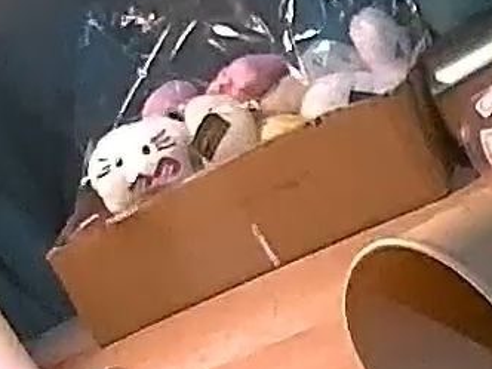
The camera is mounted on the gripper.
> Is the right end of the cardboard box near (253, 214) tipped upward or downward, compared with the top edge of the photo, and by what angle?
upward by 26 deg
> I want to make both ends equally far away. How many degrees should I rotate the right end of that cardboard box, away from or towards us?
turn it away from us by 27 deg
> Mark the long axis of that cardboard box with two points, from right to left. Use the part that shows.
(446, 126) and (68, 312)
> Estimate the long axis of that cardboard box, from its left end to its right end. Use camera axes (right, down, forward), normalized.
(0.83, -0.36, -0.43)
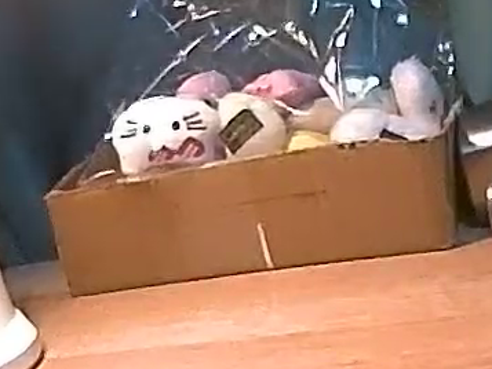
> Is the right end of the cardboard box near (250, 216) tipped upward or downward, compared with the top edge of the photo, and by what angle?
upward by 7 deg
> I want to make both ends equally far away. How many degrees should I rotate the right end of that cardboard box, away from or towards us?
turn it away from us by 21 deg
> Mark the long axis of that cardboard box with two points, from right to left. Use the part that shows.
(454, 194) and (50, 246)
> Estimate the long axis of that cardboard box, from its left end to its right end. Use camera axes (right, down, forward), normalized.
(0.94, -0.10, -0.34)
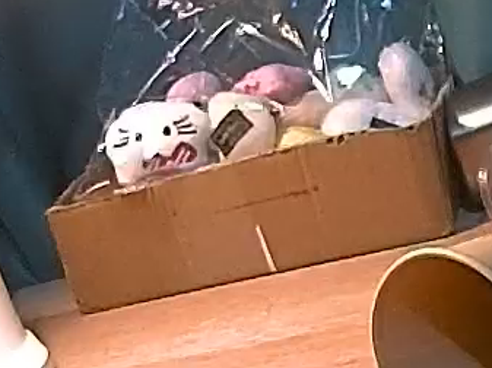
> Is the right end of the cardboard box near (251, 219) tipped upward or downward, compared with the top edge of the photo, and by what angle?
upward by 14 deg
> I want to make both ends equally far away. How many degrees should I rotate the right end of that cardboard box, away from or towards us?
turn it away from us by 24 deg
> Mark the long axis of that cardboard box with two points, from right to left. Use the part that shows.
(451, 174) and (57, 270)
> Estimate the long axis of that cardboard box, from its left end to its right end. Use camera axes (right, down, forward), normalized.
(0.90, -0.20, -0.38)
